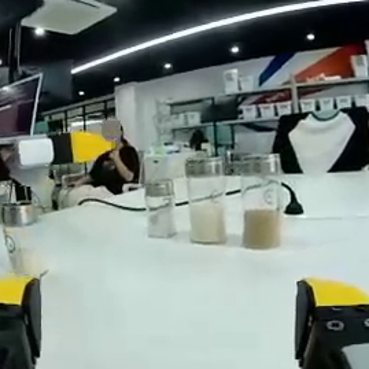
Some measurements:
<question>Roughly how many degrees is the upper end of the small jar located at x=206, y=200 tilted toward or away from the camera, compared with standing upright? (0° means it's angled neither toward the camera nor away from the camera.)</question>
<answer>away by 1 degree</answer>
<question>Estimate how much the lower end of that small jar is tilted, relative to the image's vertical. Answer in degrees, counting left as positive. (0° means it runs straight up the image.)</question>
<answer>-1</answer>
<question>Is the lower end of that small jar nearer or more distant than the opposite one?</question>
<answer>more distant</answer>
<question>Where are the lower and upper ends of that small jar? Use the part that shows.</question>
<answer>x=207, y=243 and x=205, y=157</answer>
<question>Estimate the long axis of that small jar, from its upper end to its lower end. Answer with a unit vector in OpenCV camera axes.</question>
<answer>(0.03, 0.99, 0.13)</answer>
